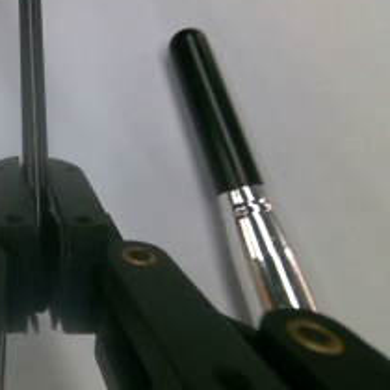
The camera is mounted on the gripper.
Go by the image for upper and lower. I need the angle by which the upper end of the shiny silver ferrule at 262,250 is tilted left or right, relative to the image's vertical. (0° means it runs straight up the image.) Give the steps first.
Ends: upper 240,187; lower 286,318
Result: Left by 19°
